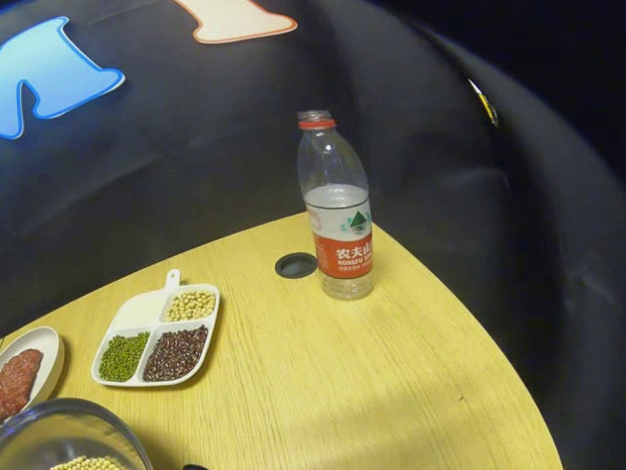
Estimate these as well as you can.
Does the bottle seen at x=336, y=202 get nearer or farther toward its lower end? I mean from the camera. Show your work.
Ends: lower x=346, y=299; upper x=313, y=110
Axis, upper to lower (right, down, forward): [0.11, 0.93, 0.34]
Result: Farther

